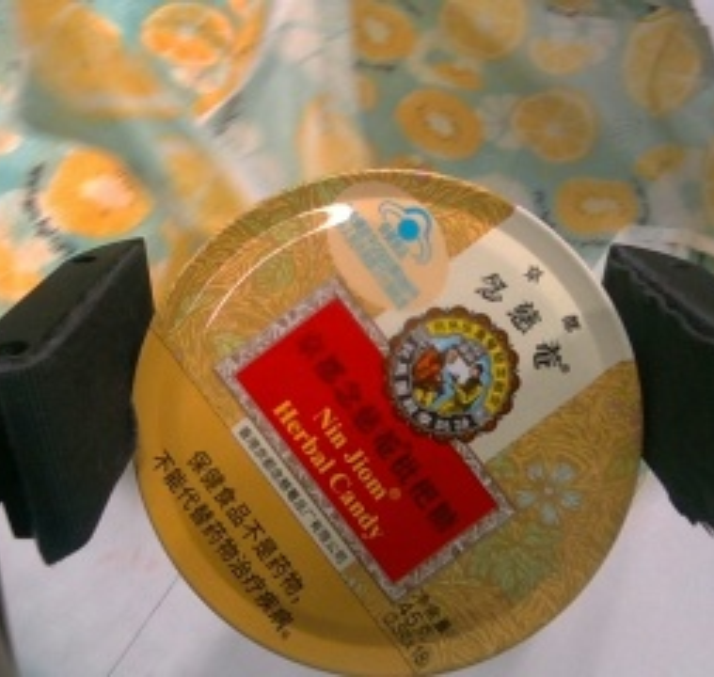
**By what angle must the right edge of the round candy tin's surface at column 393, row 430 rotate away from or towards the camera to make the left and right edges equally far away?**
turn it 4 degrees towards the camera

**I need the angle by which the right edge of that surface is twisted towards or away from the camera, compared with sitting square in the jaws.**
2 degrees towards the camera

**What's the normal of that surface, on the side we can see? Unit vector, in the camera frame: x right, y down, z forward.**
(0.01, 0.03, -1.00)

